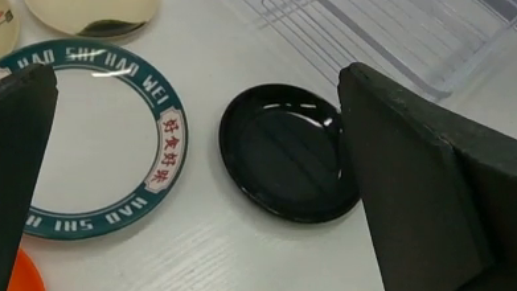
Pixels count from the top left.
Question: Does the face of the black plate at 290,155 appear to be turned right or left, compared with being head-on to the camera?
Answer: Right.

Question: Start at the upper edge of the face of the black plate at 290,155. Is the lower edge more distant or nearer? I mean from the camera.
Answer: Nearer.

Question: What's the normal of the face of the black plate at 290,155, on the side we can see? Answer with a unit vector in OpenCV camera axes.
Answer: (0.30, -0.52, -0.80)

